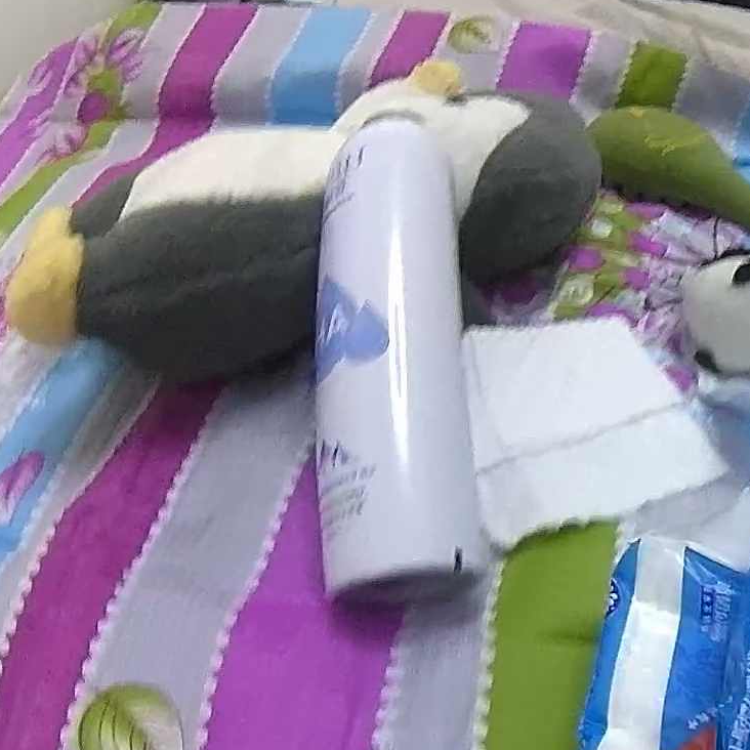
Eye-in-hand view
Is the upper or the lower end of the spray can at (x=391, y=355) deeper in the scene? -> Upper.
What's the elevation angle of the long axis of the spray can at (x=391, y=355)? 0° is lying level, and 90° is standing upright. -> 24 degrees.
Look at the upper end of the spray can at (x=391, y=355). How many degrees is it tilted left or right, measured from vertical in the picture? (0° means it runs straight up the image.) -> 3 degrees left.
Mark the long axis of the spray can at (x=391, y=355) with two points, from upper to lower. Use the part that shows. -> (x=388, y=116) and (x=417, y=596)
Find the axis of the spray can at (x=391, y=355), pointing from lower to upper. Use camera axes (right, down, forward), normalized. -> [-0.08, -0.87, 0.49]
